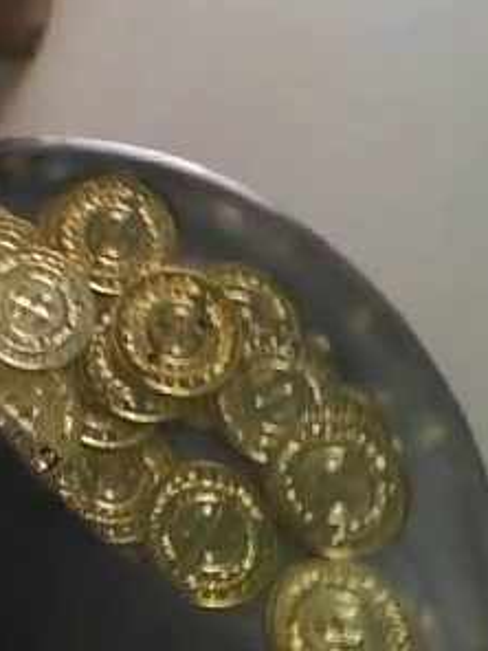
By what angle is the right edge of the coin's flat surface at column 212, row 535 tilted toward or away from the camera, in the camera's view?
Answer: 12° away.
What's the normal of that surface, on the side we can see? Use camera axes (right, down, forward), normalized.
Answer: [0.23, -0.23, -0.95]
